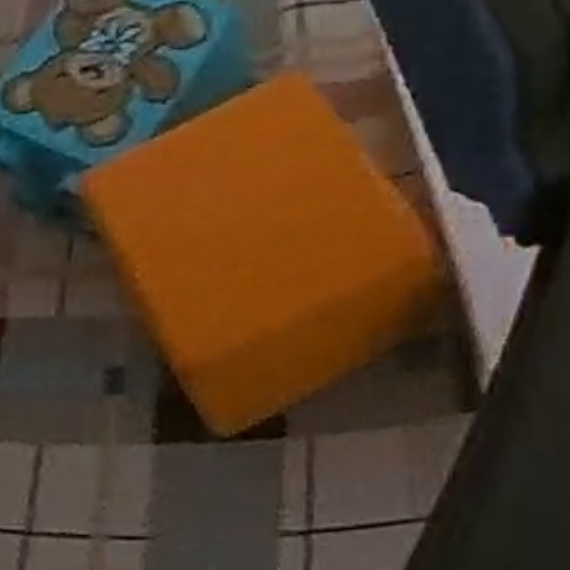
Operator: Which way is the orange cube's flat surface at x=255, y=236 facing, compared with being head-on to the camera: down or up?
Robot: Up.
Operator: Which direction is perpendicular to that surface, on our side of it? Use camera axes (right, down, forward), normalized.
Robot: [-0.11, -0.37, -0.92]
